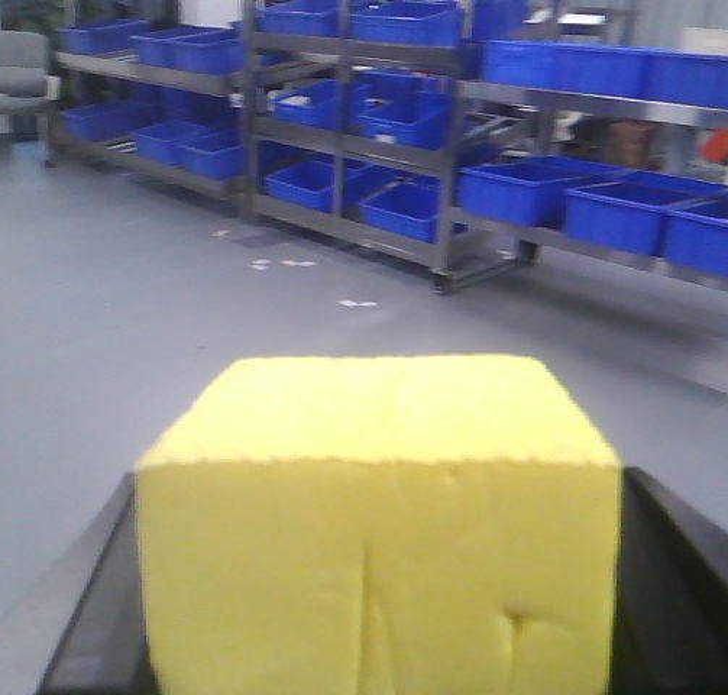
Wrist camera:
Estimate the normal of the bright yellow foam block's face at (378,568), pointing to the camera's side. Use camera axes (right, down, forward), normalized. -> (0.03, 0.19, -0.98)
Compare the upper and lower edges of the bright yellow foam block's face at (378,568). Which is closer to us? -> Upper.
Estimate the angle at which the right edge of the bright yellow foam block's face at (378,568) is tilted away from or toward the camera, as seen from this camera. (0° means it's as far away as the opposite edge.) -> 3° away.
